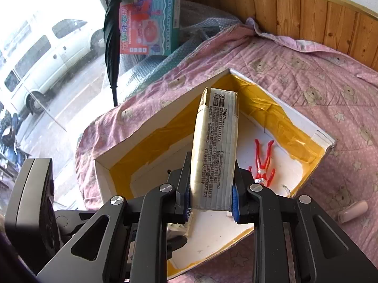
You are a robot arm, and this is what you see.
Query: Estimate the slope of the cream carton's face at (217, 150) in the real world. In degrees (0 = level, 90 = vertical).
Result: 25°
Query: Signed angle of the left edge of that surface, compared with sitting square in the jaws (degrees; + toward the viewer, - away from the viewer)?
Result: 8
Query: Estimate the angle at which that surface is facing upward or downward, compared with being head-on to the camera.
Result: 10° up
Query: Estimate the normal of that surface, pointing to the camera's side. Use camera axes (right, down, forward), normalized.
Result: (0.03, -0.22, -0.98)
